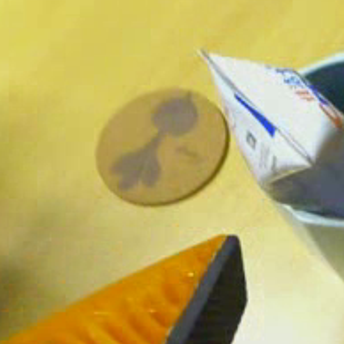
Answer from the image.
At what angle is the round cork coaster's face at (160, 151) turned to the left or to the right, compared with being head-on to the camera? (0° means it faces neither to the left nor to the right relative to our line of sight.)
25 deg left
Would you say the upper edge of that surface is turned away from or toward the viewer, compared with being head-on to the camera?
away
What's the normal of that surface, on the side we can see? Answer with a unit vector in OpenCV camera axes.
(-0.36, -0.45, -0.82)
